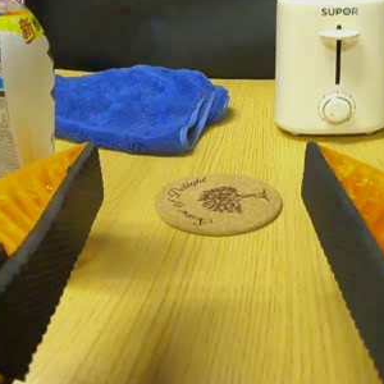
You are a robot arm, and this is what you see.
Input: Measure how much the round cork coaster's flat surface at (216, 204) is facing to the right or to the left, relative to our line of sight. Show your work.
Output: Normal (right, down, forward): (-0.02, -0.82, -0.56)
Result: 0°
